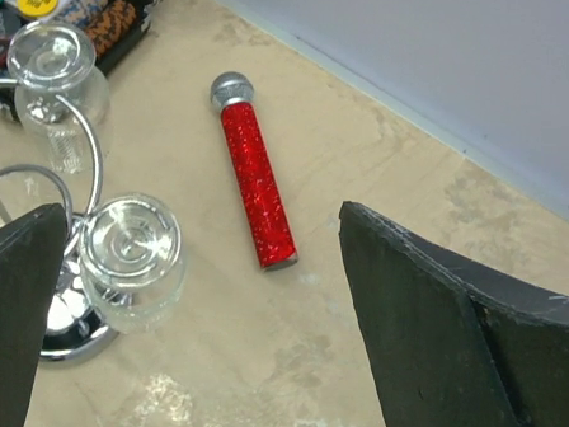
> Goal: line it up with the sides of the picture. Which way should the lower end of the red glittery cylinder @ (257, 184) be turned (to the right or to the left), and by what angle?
turn it left by 16°
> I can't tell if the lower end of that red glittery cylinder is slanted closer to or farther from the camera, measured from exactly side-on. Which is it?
closer
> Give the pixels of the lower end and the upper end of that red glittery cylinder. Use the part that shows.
(282, 267) and (233, 103)
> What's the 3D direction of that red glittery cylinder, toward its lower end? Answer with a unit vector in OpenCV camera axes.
[0.28, 0.91, -0.30]
